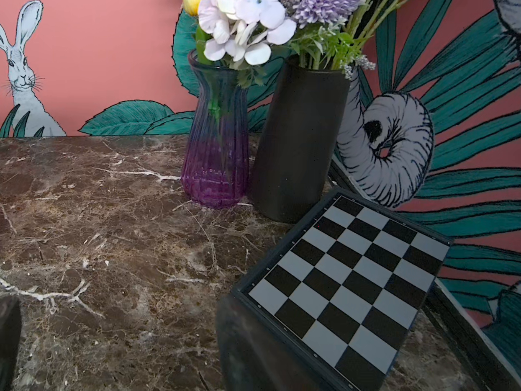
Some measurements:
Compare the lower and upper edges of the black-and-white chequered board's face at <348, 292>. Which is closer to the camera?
The lower edge.
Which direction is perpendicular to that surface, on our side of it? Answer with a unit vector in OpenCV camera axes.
[0.18, -0.76, -0.63]
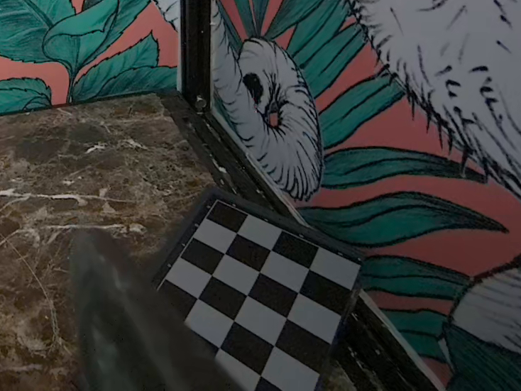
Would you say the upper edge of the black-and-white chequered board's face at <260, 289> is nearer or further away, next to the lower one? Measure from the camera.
Further away.
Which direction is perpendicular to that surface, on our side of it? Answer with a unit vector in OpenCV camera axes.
[0.10, -0.74, -0.66]
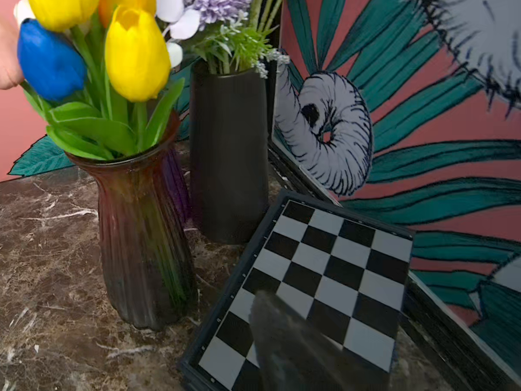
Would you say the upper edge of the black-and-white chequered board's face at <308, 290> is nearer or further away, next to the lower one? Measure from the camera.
Further away.
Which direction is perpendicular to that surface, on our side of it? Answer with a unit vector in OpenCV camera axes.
[0.04, -0.74, -0.67]
